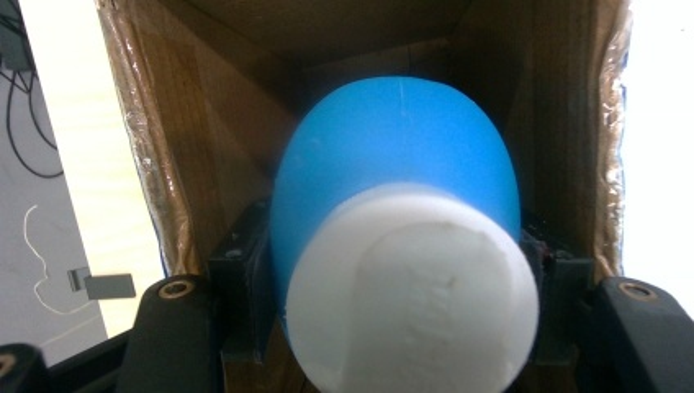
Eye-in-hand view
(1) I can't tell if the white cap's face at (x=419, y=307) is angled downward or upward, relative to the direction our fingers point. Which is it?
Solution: Up.
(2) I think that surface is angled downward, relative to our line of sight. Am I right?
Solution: Yes.
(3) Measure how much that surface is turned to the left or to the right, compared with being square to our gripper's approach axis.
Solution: Left by 3 degrees.
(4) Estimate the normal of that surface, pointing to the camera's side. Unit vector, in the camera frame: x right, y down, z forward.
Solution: x=-0.06, y=0.12, z=-0.99
